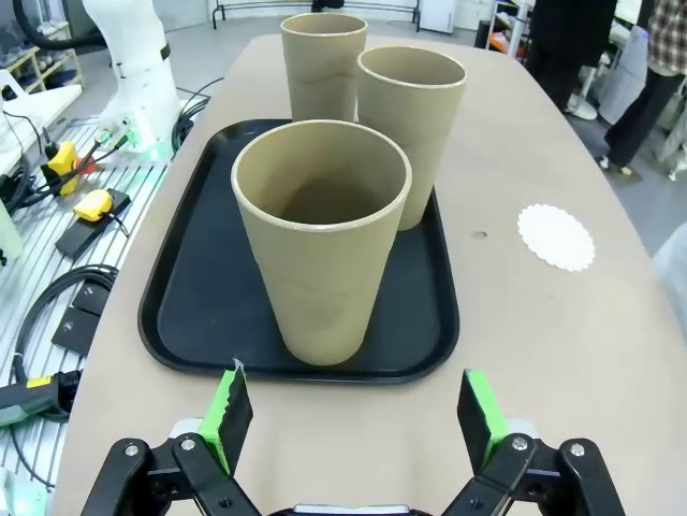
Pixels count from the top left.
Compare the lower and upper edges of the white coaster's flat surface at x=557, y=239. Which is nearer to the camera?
The lower edge.
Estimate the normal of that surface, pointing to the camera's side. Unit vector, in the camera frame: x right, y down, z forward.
(0.03, -0.64, -0.77)
